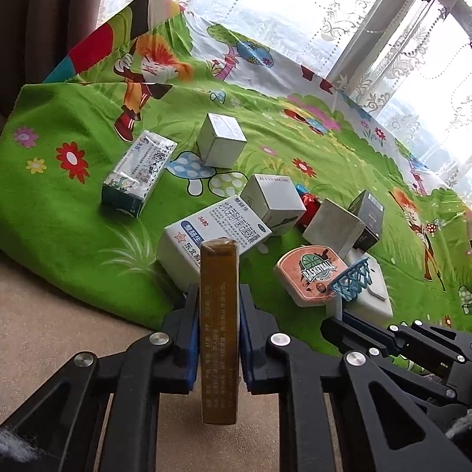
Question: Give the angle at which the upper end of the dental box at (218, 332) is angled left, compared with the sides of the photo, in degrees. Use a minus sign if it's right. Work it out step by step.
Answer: Ends: upper (218, 237); lower (219, 425)
Result: 0

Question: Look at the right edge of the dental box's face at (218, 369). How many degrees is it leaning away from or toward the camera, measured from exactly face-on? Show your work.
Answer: Normal (right, down, forward): x=0.07, y=-0.23, z=-0.97
Result: 0 deg

